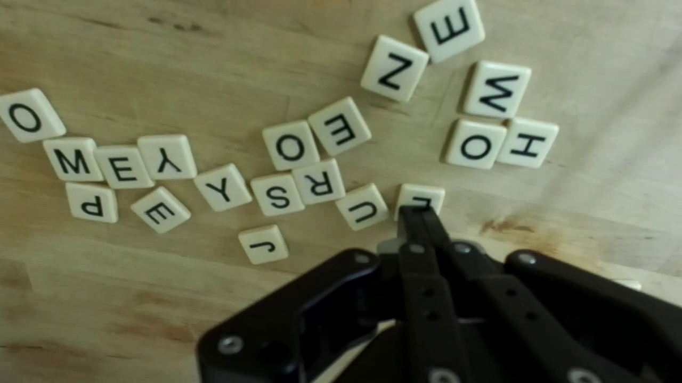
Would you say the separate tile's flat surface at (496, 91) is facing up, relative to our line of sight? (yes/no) No
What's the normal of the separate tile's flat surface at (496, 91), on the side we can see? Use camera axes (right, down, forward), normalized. x=-0.04, y=0.54, z=-0.84
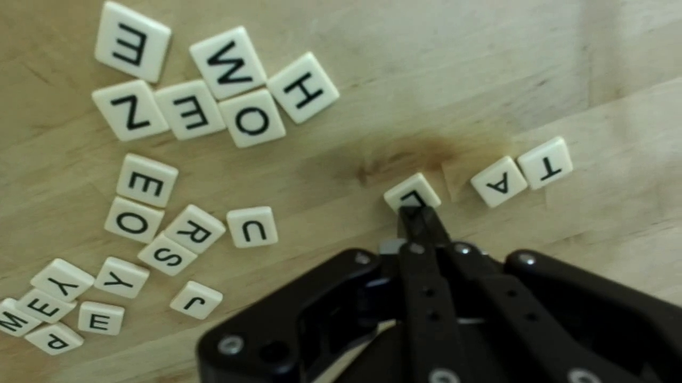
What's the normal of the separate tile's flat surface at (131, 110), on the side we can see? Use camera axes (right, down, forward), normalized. x=0.10, y=0.56, z=-0.82
